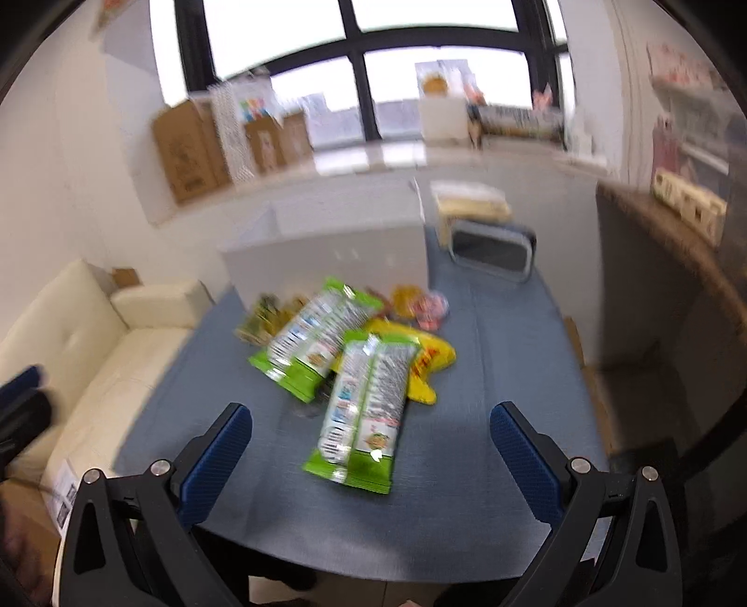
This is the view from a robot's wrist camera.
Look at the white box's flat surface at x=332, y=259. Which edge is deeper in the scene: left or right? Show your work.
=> Normal (right, down, forward): [-0.07, 0.61, -0.79]
Result: Left
